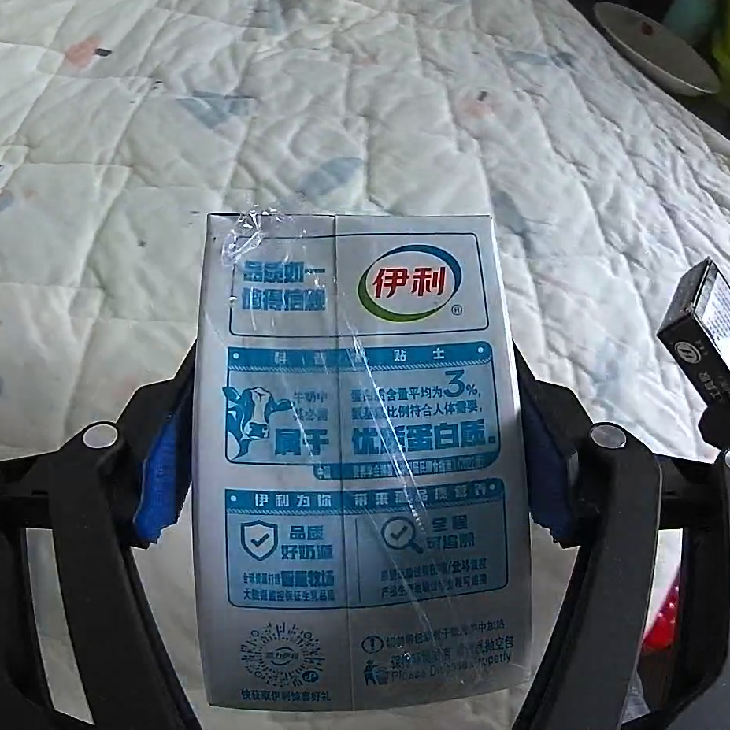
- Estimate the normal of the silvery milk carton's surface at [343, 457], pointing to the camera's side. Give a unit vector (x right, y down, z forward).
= (0.08, -0.18, -0.98)
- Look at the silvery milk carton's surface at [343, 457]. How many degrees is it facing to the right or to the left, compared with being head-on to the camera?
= 2 deg to the right
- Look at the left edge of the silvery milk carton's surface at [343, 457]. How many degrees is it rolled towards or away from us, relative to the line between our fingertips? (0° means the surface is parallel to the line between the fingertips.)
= 2 deg towards us
